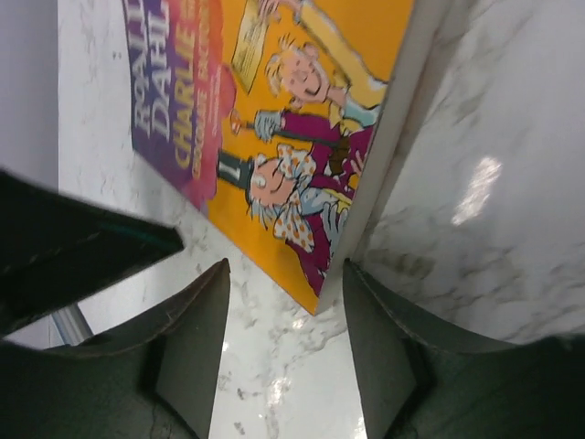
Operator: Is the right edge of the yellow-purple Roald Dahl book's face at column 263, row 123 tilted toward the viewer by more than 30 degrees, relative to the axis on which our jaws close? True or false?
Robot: True.
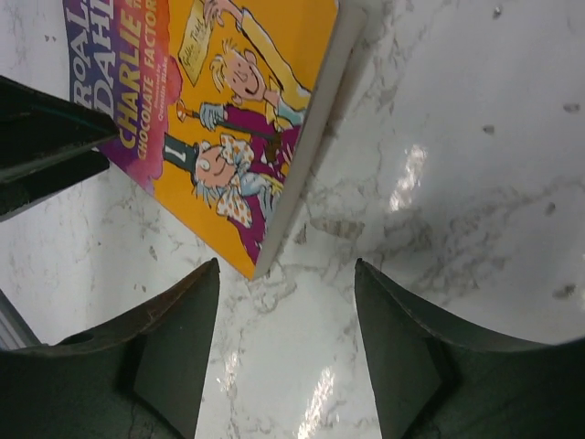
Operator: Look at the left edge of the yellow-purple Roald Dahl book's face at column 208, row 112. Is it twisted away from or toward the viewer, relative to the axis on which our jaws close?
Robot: Away.
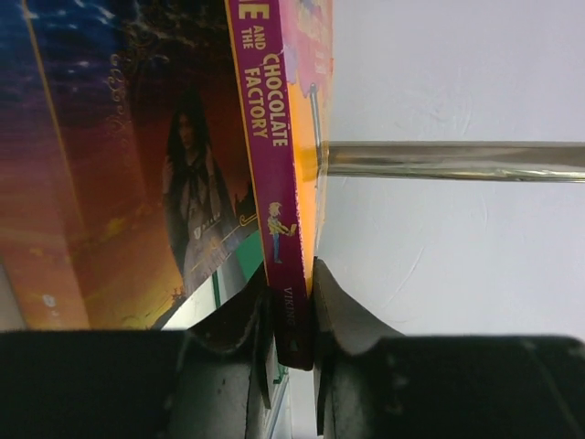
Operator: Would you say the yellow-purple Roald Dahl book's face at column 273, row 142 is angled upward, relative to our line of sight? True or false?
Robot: False.
